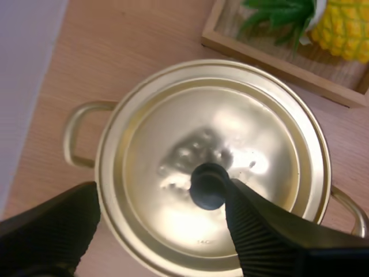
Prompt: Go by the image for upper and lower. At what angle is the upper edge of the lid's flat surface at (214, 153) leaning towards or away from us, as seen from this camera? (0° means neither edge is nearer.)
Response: 11° towards us

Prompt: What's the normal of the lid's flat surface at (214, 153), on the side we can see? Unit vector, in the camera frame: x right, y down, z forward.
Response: [-0.10, 0.12, -0.99]

